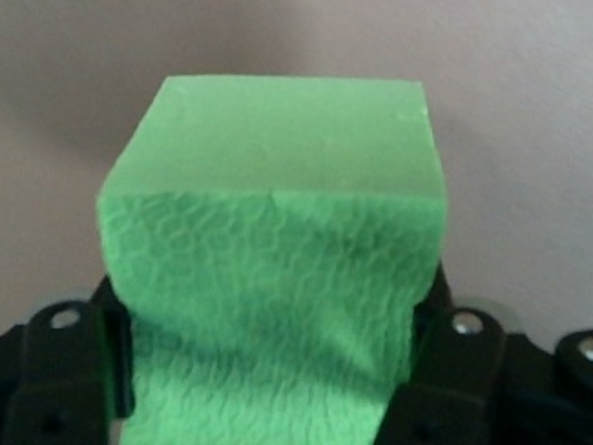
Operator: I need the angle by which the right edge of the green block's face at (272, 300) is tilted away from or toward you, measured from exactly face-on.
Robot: toward me by 3°
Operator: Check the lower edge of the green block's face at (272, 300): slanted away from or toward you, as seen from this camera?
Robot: away from me
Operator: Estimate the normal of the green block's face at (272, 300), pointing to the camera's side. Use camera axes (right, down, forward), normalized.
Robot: x=-0.02, y=0.46, z=-0.89
